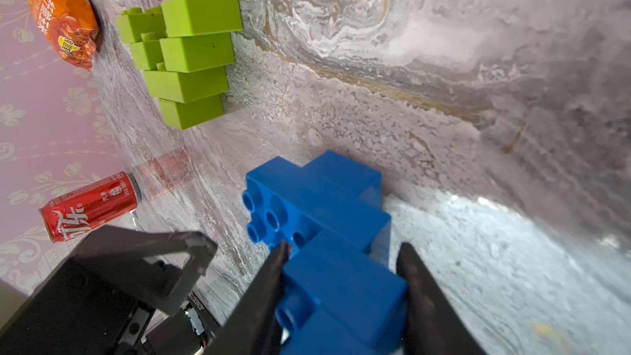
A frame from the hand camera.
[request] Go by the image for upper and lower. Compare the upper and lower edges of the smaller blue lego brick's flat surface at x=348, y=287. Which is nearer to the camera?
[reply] the lower edge
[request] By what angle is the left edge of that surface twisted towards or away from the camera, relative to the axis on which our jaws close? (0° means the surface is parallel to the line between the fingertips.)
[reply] 3° away from the camera
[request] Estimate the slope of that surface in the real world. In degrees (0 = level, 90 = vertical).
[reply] 89°
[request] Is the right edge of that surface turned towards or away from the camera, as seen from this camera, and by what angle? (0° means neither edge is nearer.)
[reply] 2° towards the camera
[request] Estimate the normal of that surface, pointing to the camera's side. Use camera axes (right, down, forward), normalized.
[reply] (-0.08, -0.83, -0.55)
